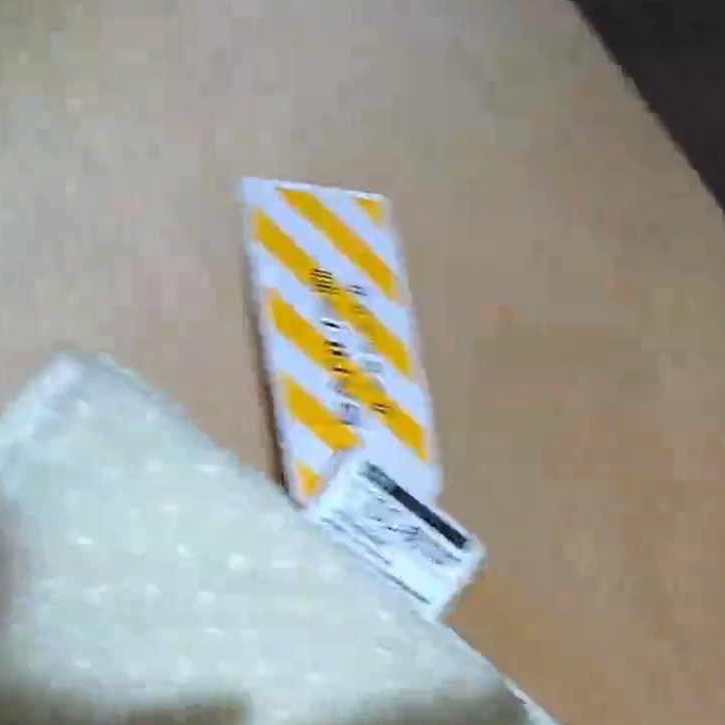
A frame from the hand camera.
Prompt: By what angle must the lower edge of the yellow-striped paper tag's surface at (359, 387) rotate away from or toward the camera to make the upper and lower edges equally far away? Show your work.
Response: Normal (right, down, forward): x=0.46, y=-0.29, z=-0.84
Result: turn it away from the camera by 18°

